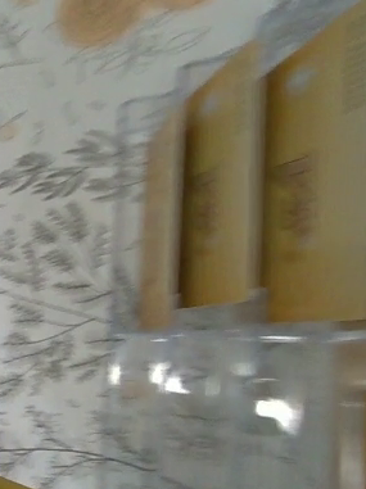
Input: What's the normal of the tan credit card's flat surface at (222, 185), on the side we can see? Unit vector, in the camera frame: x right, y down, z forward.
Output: x=-0.85, y=-0.09, z=-0.51
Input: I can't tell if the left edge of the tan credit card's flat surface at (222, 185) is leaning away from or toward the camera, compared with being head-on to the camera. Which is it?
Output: away
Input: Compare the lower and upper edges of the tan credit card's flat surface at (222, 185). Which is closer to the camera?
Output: lower
